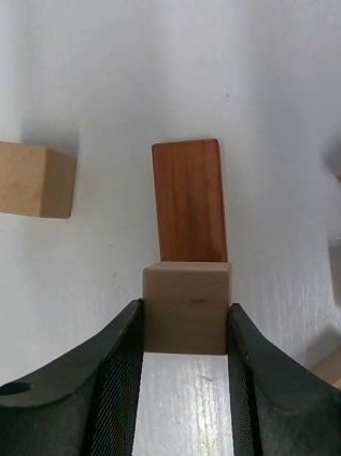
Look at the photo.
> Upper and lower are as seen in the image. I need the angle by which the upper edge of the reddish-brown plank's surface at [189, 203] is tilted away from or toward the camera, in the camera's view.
3 degrees away
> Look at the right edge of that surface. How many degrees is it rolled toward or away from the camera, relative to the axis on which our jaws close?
6 degrees toward
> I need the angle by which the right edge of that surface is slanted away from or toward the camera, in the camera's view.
8 degrees toward
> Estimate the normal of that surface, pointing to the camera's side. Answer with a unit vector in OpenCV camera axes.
(-0.18, 0.00, -0.98)
